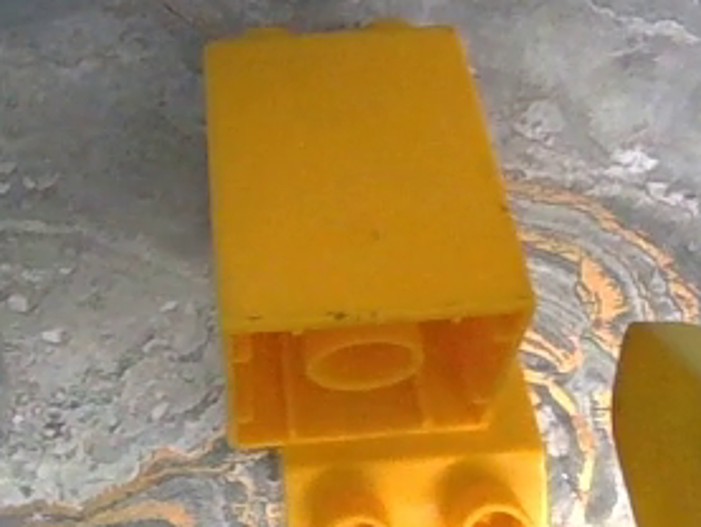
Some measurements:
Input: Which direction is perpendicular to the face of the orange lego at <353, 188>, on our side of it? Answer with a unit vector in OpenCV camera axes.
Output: [0.04, -0.40, -0.92]
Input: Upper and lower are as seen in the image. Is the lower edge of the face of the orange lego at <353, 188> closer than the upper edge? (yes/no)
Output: Yes
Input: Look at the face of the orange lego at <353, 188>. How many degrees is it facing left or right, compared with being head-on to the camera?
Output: Right by 3 deg
